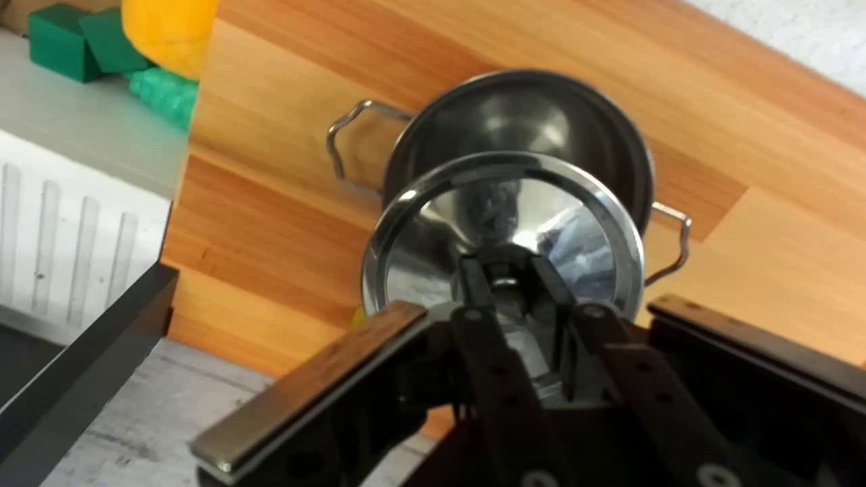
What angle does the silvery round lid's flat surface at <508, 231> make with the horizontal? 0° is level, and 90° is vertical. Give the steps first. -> Normal (right, down, forward): (-0.07, 0.32, -0.95)
Up: (-0.08, 0.46, -0.88)
Result: 9 degrees
